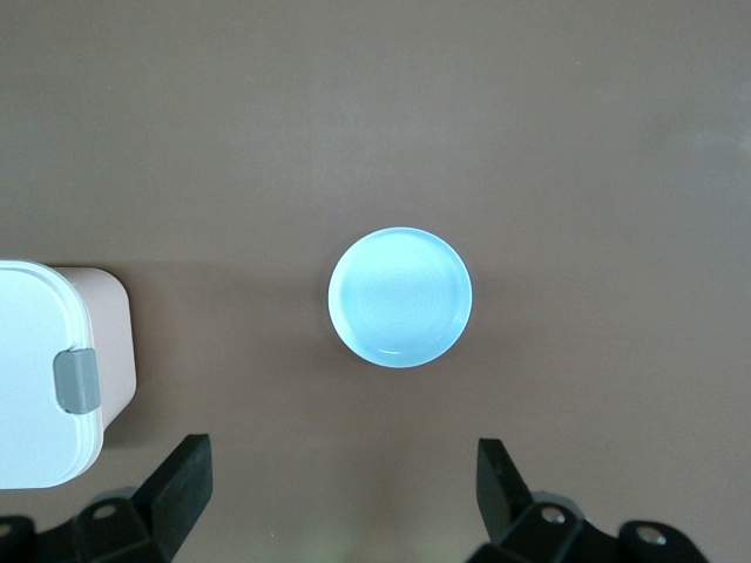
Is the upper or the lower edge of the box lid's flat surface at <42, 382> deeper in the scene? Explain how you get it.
Normal (right, down, forward): x=0.04, y=0.17, z=-0.99
Result: the lower edge
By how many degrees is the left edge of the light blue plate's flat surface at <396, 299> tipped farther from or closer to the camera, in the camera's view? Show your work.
Normal (right, down, forward): x=0.01, y=0.15, z=-0.99
Result: closer to the camera by 3°
